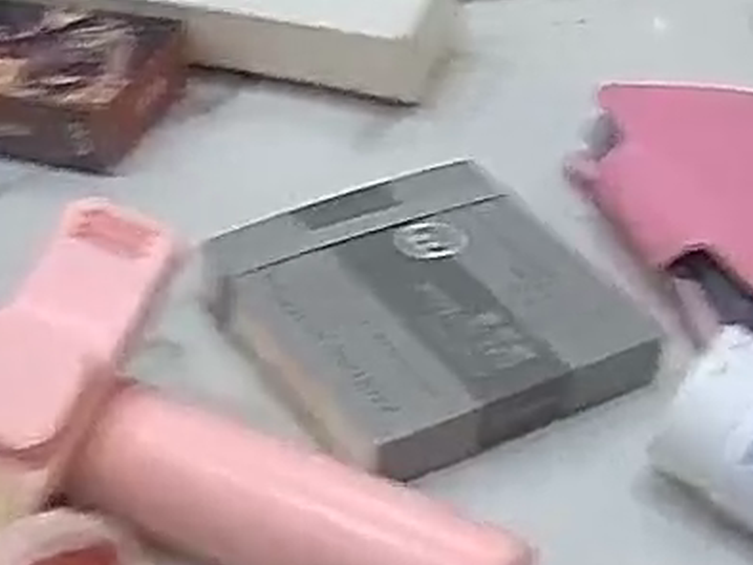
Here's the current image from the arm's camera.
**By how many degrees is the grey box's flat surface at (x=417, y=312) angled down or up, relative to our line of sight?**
50° up

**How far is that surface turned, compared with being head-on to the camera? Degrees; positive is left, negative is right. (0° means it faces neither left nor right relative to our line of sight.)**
-8

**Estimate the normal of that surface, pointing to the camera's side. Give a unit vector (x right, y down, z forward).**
[0.07, -0.78, -0.62]

